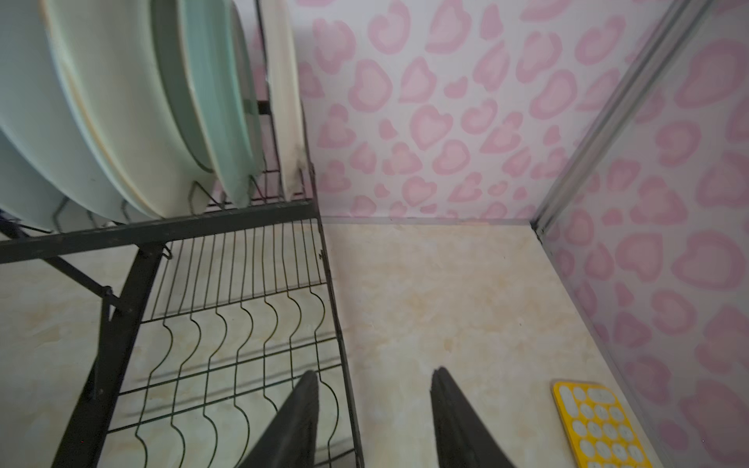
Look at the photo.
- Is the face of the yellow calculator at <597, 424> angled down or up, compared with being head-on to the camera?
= Up
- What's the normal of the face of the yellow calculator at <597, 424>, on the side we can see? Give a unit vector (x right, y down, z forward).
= x=0.05, y=-0.72, z=-0.70
